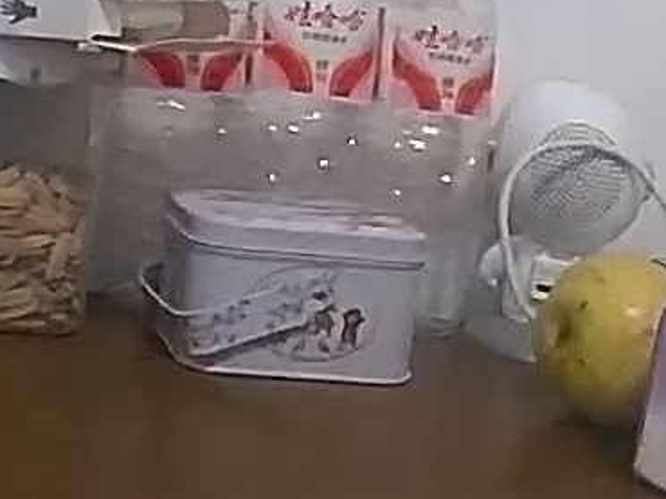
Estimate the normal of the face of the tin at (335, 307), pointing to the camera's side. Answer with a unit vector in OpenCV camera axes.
(0.34, 0.17, -0.93)
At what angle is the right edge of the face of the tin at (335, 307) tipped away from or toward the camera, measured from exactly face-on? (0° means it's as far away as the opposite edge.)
20 deg away
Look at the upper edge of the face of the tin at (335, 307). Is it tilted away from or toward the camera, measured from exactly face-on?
toward
